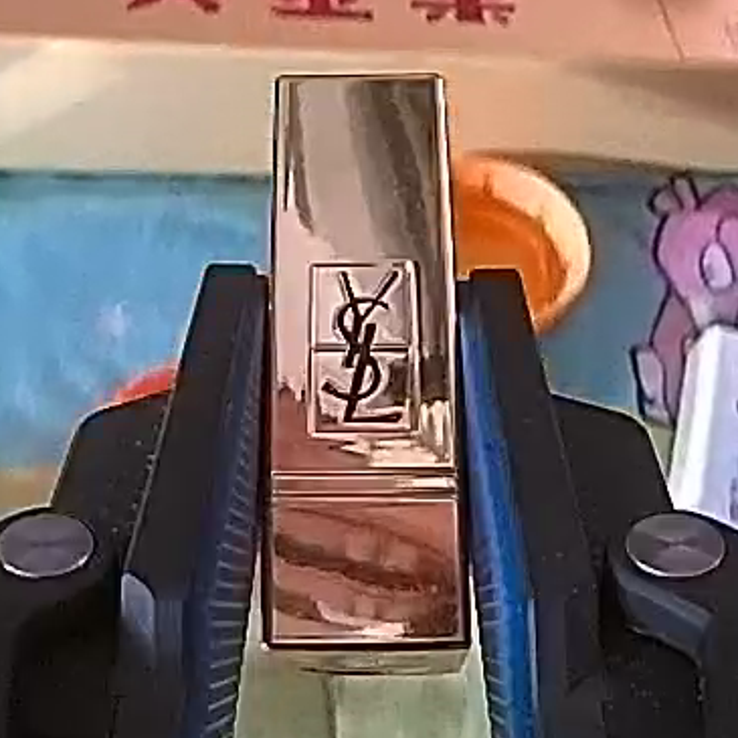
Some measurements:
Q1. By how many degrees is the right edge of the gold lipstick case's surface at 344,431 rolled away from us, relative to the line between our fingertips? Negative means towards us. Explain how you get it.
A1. Normal (right, down, forward): [0.01, -0.26, -0.97]
Line between the fingertips: [1.00, 0.00, 0.01]
Result: 0

